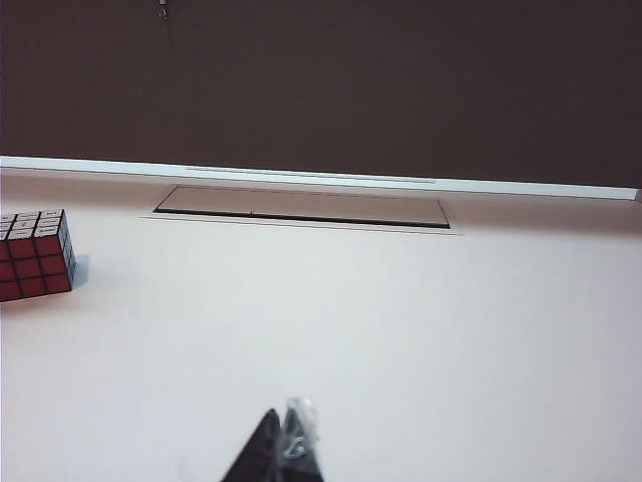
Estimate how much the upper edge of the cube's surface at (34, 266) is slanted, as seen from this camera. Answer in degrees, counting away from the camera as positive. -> -29
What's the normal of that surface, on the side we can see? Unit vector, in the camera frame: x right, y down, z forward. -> (0.39, 0.44, -0.81)
